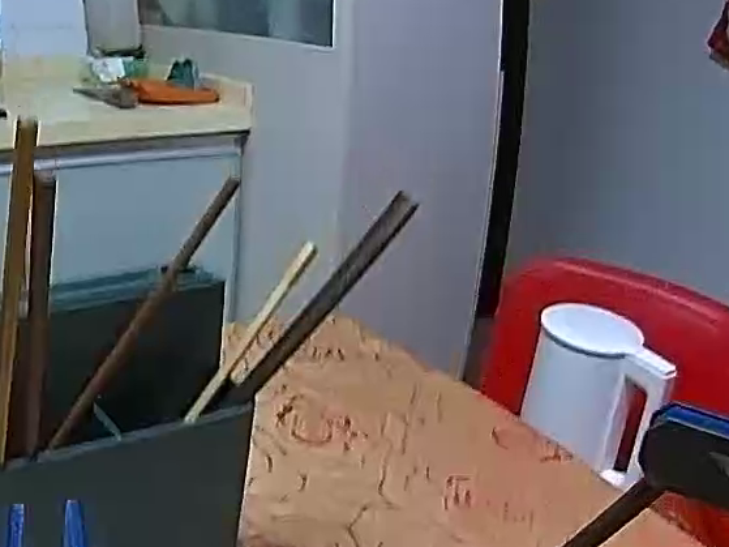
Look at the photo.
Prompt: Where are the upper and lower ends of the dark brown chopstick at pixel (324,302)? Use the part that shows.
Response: (411,198) and (234,403)

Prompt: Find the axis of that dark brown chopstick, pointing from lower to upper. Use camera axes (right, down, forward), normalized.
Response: [0.66, -0.75, -0.06]

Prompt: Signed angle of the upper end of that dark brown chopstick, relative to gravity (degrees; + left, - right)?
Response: -36

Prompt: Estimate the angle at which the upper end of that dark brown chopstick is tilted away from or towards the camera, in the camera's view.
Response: 7° towards the camera

